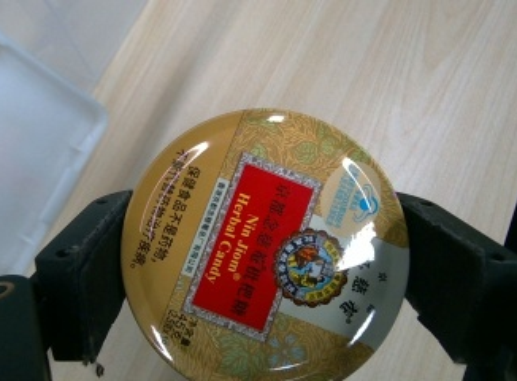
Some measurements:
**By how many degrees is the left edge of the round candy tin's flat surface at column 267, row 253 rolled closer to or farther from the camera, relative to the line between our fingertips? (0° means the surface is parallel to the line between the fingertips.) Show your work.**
Normal (right, down, forward): [0.07, -0.07, -1.00]
Line between the fingertips: [1.00, 0.00, 0.09]
Result: farther from the camera by 1 degree

